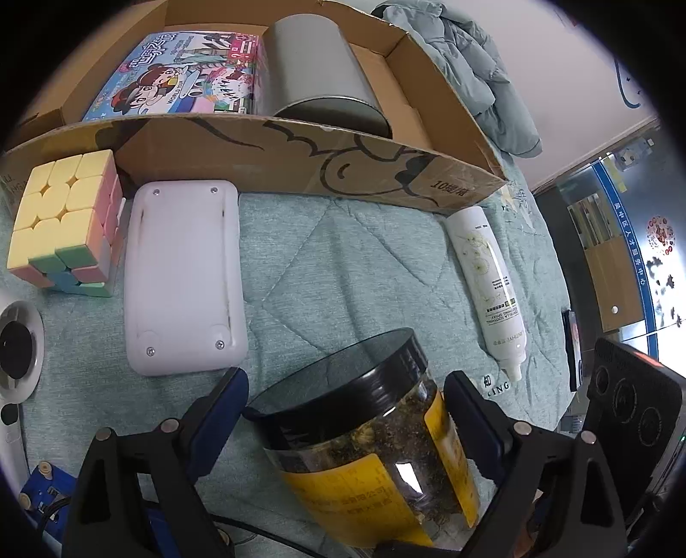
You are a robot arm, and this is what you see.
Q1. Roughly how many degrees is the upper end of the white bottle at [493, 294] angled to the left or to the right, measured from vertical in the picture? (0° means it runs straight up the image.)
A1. Left by 18°

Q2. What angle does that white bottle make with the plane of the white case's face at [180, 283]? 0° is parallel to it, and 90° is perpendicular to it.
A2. 3°

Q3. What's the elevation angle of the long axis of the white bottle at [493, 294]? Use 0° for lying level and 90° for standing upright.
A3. 0°

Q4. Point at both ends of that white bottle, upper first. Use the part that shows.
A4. [460, 210] and [516, 382]

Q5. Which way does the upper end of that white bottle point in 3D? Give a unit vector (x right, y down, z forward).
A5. [-0.31, -0.93, 0.19]

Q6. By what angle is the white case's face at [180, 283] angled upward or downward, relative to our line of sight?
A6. Up by 16°

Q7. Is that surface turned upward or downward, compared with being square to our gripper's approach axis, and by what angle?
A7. Up by 30°

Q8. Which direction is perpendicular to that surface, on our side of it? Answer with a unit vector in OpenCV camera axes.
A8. [0.46, -0.28, -0.84]

